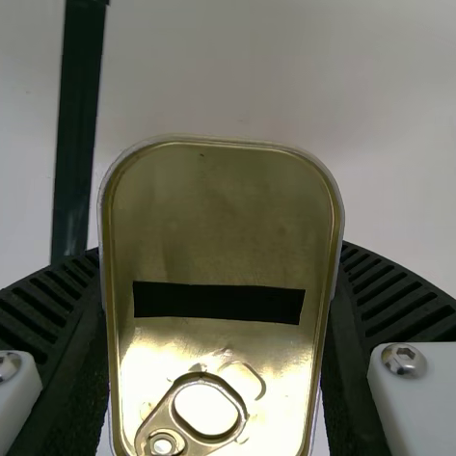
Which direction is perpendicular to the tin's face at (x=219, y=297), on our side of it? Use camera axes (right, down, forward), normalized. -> [-0.01, 0.16, -0.99]
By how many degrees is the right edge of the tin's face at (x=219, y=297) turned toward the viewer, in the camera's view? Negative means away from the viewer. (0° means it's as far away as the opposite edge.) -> 2
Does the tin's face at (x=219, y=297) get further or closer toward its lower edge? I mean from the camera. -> Further
